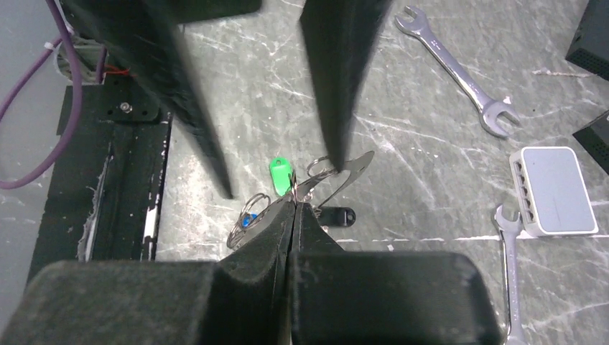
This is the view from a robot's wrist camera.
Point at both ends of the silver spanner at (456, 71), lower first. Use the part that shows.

(511, 134) and (402, 9)

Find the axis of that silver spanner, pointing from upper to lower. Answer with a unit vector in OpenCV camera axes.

[0.52, 0.82, -0.24]

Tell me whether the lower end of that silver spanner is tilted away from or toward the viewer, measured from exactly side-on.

toward

